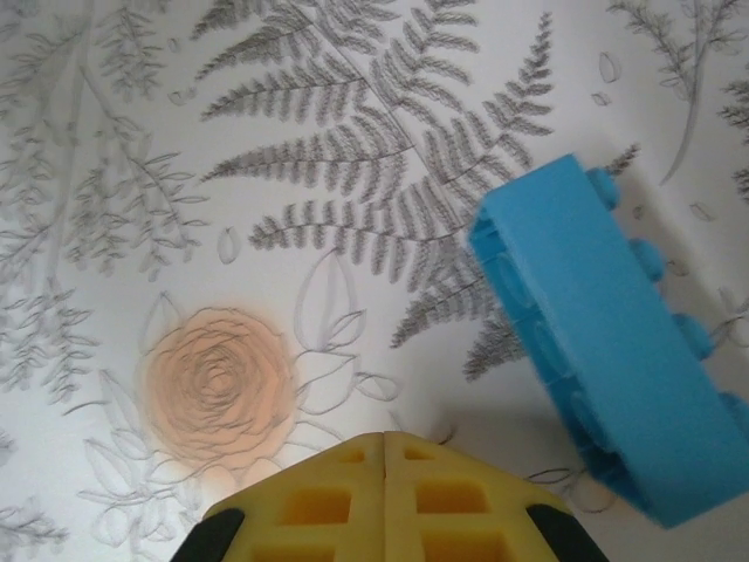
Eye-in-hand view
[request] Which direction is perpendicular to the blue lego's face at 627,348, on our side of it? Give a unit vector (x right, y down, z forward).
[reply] (-0.08, -0.17, -0.98)
